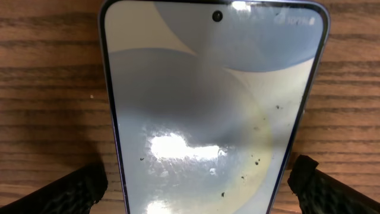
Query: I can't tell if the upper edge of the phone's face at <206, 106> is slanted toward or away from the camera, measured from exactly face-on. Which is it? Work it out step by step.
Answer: Normal (right, down, forward): [0.04, 0.41, -0.91]
Result: toward
